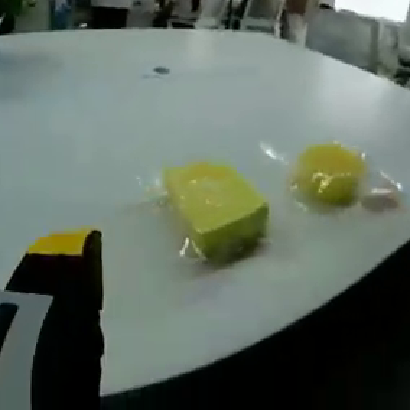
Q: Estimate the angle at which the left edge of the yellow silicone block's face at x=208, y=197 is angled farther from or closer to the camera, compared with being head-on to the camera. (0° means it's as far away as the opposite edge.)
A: 6° closer
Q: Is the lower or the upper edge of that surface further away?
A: upper
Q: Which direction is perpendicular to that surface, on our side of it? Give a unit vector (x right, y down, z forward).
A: [0.06, -0.73, -0.68]
